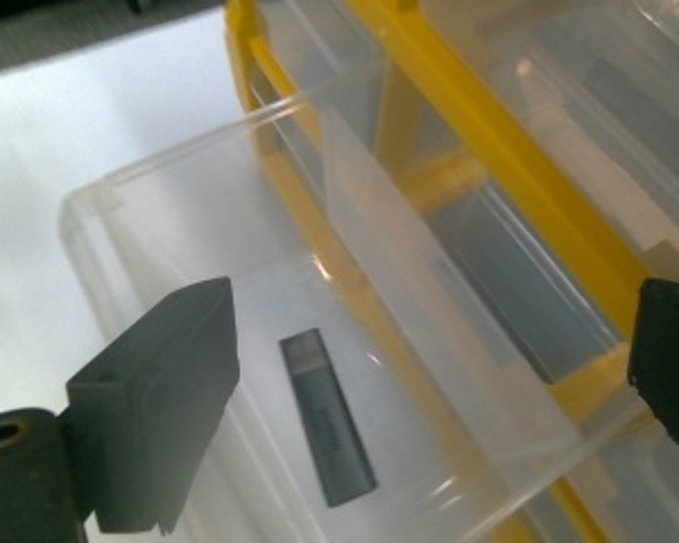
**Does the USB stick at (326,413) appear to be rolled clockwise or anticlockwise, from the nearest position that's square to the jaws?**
anticlockwise

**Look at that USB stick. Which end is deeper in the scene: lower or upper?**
upper

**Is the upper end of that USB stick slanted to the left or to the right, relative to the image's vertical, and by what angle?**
left by 20°

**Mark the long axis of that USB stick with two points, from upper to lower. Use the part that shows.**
(298,334) and (357,497)

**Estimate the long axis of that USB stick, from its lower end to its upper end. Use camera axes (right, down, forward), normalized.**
[-0.35, -0.85, 0.38]

